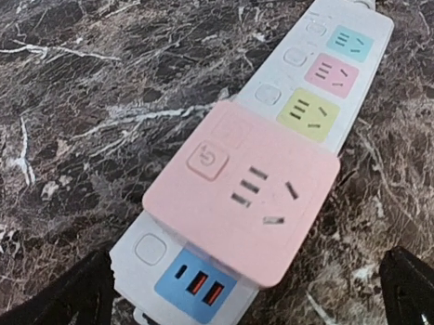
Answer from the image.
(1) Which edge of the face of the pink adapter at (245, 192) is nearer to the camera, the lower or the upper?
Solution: Lower.
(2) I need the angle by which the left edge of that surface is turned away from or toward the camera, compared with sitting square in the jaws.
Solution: Toward by 3 degrees.
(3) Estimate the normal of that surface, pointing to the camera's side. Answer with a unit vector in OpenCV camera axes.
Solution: (-0.04, -0.40, -0.91)
